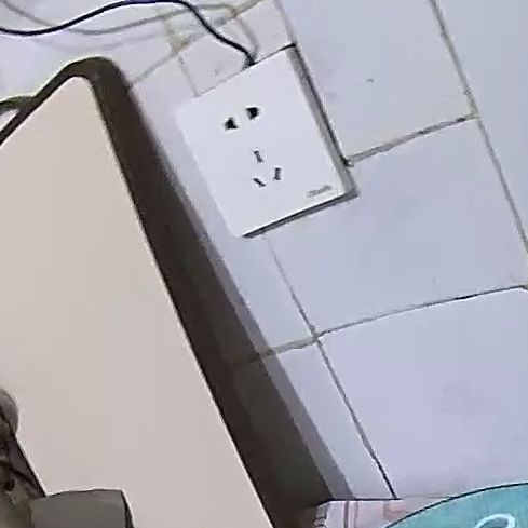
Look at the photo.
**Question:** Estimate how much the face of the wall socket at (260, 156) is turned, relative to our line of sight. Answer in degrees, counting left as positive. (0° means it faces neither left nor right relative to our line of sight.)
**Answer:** 38

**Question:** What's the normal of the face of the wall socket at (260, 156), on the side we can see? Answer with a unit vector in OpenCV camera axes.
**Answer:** (-0.58, 0.40, -0.71)

